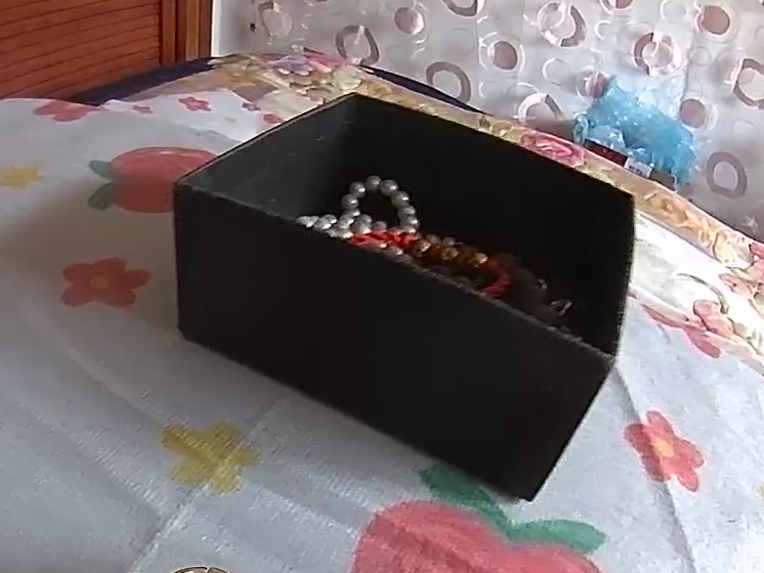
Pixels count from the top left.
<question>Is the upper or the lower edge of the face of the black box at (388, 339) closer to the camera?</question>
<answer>The upper edge</answer>
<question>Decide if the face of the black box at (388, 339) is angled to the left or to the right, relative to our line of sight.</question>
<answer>To the left</answer>
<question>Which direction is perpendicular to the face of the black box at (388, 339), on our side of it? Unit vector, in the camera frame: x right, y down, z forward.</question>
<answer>x=-0.39, y=0.46, z=-0.80</answer>
